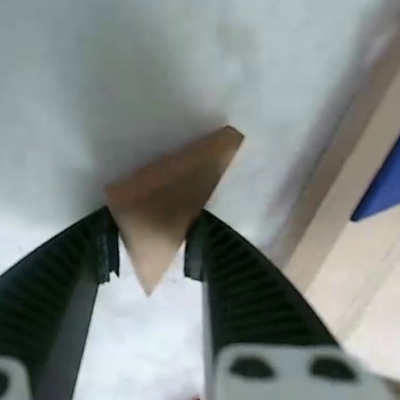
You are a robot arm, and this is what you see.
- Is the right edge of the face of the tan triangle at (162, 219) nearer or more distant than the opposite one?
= More distant
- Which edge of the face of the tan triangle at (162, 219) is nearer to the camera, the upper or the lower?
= The upper edge
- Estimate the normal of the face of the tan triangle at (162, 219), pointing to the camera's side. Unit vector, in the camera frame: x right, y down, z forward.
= (0.27, 0.36, -0.90)
